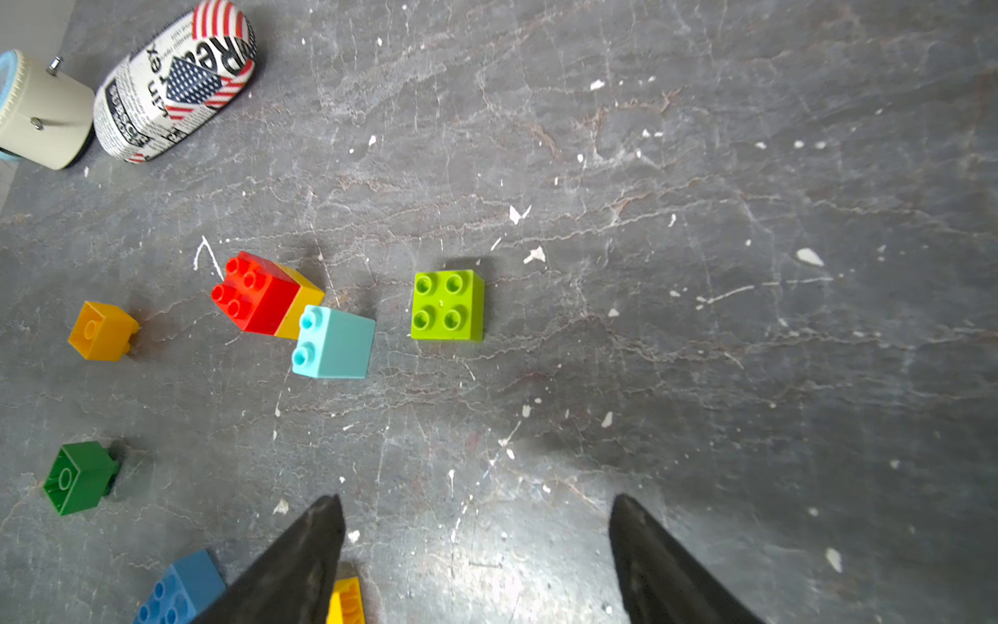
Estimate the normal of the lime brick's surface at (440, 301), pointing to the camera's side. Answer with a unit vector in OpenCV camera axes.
[-0.18, -0.15, -0.97]
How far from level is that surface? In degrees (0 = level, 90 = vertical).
5°
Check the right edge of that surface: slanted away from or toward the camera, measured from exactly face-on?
toward
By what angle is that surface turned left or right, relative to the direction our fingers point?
left by 16°
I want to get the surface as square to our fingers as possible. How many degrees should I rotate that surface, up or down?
turn it down by 35°
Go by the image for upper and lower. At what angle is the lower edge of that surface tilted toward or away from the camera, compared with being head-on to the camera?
toward by 11°
